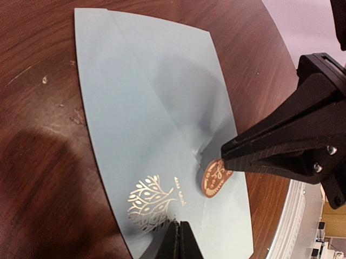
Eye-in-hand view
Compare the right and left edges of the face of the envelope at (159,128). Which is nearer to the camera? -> the left edge
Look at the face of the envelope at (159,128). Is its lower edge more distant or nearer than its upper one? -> nearer
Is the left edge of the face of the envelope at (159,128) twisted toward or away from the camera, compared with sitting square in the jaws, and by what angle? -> toward the camera by 40°
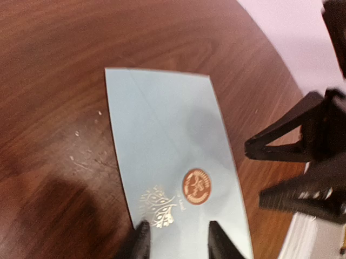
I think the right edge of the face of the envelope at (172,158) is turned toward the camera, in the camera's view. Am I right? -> no
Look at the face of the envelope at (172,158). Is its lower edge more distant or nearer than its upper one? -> nearer
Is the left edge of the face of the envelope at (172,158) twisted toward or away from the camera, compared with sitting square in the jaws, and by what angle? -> toward the camera by 32°
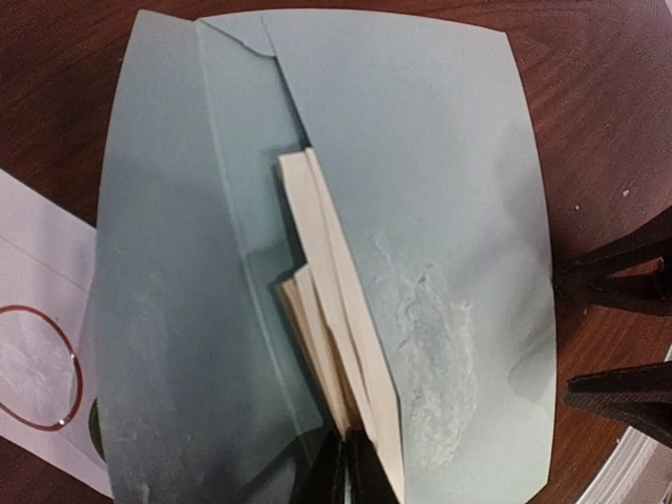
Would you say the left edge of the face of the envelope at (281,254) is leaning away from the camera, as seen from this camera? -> no
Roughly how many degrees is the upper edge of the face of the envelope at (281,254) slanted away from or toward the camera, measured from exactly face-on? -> toward the camera by 2°
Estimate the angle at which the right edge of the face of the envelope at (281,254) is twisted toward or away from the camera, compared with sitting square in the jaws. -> away from the camera by 23°
